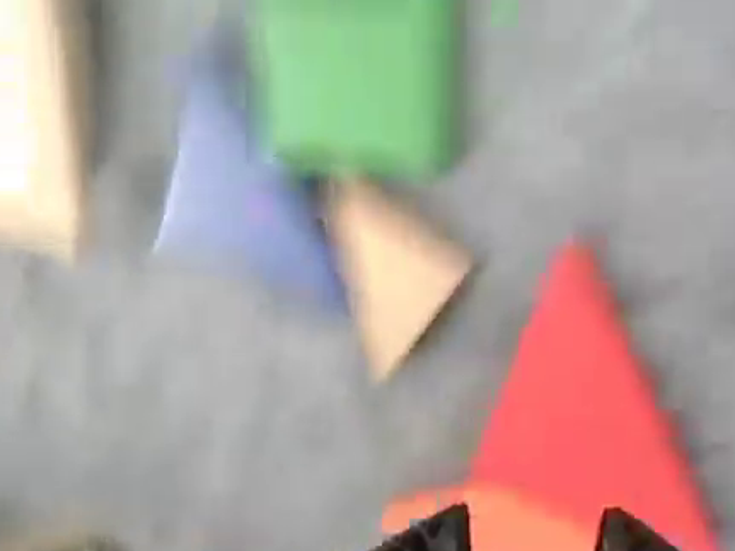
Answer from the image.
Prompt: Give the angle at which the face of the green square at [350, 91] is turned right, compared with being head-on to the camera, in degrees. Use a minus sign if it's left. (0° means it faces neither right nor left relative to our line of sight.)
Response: -22

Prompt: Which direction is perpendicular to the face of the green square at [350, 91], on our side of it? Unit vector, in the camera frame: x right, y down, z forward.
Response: x=-0.35, y=0.31, z=-0.88

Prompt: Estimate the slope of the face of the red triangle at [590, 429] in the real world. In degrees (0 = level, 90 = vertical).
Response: 1°

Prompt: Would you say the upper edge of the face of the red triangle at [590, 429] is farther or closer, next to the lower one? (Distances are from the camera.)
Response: closer

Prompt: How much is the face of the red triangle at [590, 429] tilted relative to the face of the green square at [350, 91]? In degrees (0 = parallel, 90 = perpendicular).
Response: 3°

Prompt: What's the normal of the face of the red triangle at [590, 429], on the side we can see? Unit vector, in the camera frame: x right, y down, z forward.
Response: x=-0.30, y=0.34, z=-0.89

